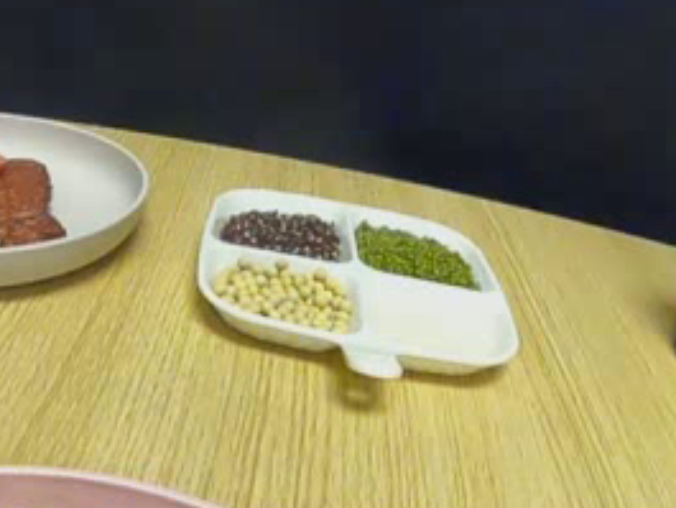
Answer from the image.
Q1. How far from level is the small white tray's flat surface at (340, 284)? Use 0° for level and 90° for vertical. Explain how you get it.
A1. Normal (right, down, forward): x=0.22, y=-0.87, z=-0.43
Up: x=0.23, y=-0.88, z=-0.42
Result: 1°.

